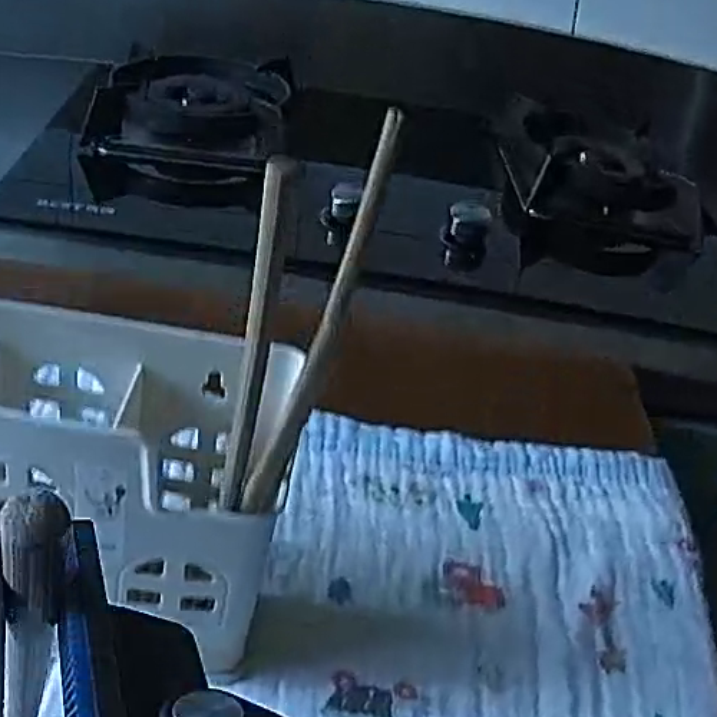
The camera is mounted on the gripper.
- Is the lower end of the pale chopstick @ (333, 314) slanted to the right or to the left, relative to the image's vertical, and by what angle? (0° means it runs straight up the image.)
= 20° left
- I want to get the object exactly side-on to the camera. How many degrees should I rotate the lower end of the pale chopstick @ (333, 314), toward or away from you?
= turn it 16° toward me
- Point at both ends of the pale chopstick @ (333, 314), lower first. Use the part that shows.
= (255, 515) and (399, 109)
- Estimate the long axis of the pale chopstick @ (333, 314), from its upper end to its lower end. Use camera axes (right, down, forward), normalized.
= x=-0.35, y=0.89, z=0.29
